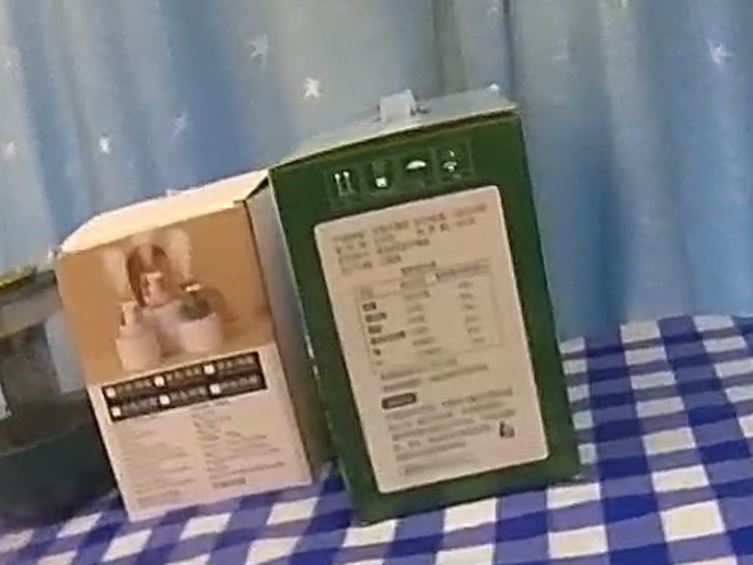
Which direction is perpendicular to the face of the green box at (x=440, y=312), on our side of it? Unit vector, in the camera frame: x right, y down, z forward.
(-0.07, 0.22, -0.97)
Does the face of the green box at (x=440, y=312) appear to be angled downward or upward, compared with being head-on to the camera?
downward
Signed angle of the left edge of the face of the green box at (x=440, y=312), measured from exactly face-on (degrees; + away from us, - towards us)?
1
